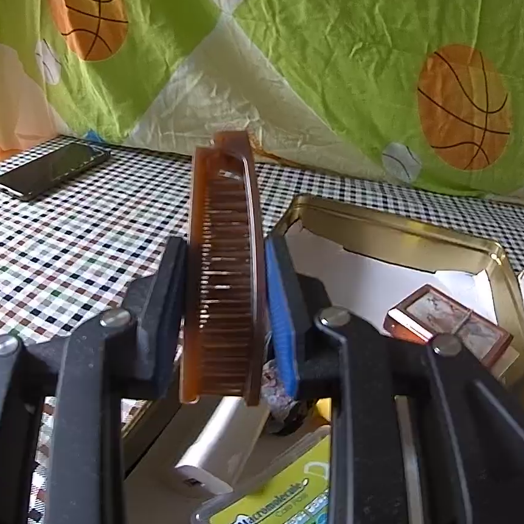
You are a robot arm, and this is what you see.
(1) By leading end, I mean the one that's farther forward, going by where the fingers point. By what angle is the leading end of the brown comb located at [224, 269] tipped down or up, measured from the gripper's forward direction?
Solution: 39° up.
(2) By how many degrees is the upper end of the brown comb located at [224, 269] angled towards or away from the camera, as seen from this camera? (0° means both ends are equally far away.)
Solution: 21° away.
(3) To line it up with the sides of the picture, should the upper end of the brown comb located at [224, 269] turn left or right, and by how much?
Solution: Turn it 1° right.
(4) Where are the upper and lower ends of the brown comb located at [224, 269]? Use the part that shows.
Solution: [223, 131] and [227, 404]
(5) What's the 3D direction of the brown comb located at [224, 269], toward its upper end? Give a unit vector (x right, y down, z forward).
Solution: (-0.06, -0.94, 0.32)
